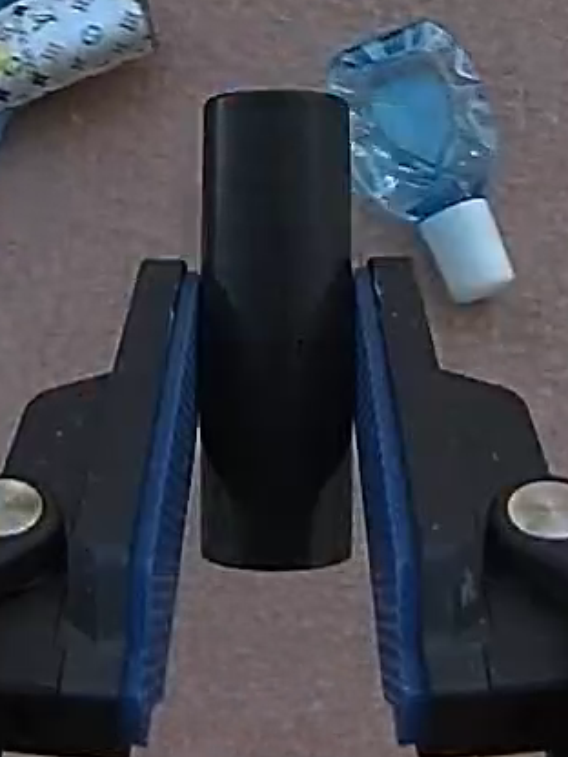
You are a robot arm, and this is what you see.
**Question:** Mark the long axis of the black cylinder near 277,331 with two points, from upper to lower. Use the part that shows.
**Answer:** 280,91 and 274,568

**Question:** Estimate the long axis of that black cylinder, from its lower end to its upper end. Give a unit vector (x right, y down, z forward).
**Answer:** [0.01, -1.00, -0.02]

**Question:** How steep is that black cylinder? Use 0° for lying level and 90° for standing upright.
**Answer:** 8 degrees.

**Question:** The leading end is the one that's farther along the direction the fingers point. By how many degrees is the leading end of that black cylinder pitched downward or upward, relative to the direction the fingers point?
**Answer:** Up by 58 degrees.

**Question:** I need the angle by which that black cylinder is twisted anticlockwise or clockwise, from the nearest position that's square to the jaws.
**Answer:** Clockwise by 1 degree.

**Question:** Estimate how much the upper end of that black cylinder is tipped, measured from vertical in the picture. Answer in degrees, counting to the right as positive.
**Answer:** 1

